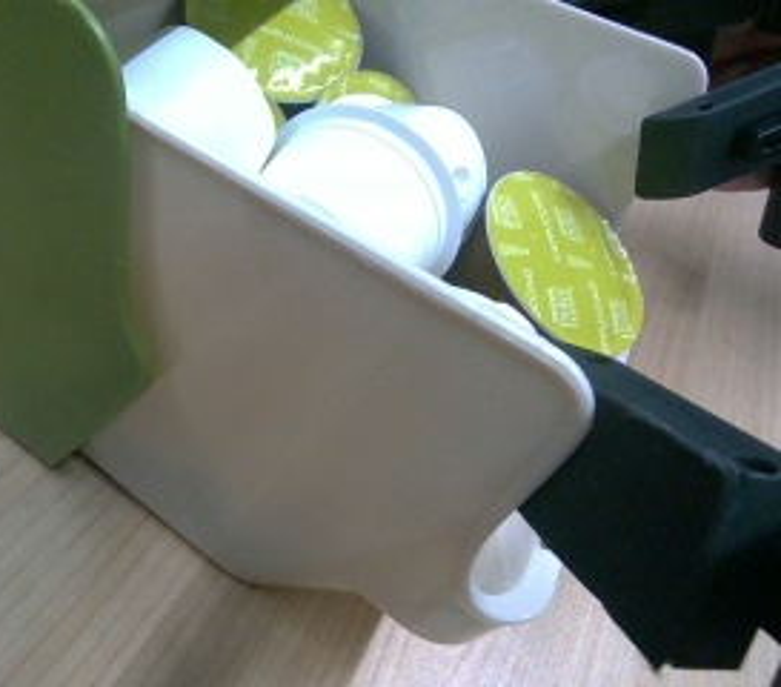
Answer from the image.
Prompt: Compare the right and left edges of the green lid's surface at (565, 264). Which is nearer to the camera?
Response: the left edge

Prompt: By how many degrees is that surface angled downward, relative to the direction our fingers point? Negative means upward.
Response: -41

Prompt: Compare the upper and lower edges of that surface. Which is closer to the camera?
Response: the lower edge

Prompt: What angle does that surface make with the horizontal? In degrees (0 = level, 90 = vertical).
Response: 19°

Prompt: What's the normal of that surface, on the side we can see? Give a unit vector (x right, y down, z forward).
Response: (0.49, -0.38, -0.78)

